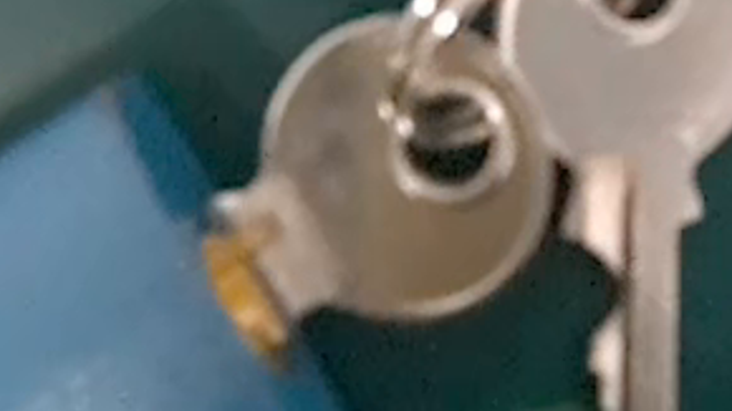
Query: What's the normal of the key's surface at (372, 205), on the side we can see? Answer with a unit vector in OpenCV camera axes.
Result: [-0.10, 0.14, -0.99]
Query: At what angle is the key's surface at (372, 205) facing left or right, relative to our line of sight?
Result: 6° left
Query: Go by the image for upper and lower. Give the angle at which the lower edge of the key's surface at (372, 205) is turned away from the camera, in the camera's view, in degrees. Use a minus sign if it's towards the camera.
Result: 8
